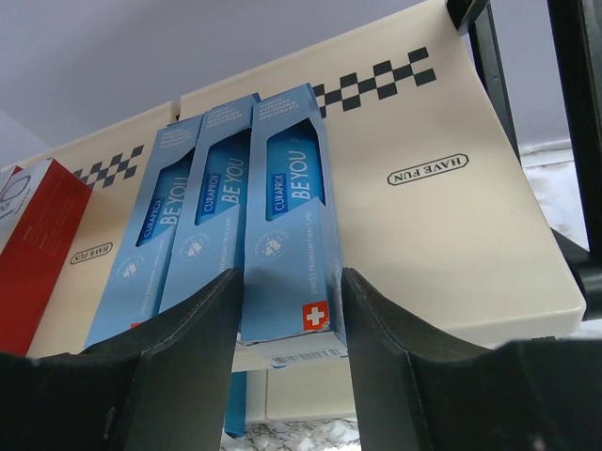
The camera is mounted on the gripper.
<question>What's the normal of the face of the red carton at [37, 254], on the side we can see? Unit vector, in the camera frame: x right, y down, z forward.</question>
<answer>[0.93, -0.26, -0.26]</answer>
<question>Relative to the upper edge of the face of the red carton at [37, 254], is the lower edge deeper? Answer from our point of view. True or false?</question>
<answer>False.</answer>
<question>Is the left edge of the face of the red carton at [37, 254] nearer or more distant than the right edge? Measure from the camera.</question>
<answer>Nearer.</answer>
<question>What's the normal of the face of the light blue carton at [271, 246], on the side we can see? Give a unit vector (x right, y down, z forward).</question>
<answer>[-0.29, -0.61, -0.74]</answer>
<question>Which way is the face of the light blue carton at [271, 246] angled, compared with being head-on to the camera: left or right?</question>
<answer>Left.</answer>
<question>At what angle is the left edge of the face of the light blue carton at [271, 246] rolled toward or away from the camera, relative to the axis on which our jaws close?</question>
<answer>16° away.</answer>
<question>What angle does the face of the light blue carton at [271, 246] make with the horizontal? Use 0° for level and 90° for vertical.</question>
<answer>7°.</answer>
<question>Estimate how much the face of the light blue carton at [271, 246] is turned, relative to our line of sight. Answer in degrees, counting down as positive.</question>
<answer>-37</answer>
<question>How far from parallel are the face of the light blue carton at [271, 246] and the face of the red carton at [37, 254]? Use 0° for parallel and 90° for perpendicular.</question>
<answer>86°.</answer>
